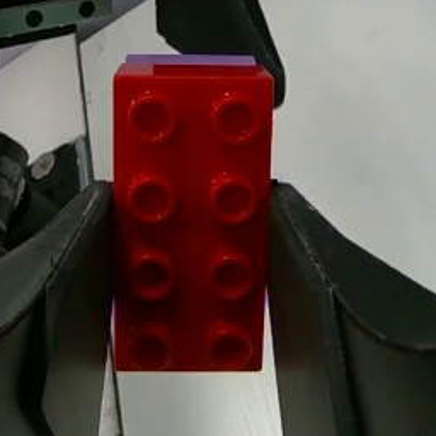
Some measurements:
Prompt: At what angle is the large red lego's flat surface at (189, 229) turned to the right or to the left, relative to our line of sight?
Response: to the right by 1°

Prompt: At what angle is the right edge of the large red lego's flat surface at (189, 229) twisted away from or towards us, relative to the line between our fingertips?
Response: away from us by 2°

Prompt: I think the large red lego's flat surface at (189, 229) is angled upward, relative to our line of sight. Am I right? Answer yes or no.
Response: no

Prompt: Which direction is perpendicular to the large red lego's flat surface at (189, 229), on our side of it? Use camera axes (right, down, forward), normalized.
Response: x=0.06, y=0.31, z=-0.95

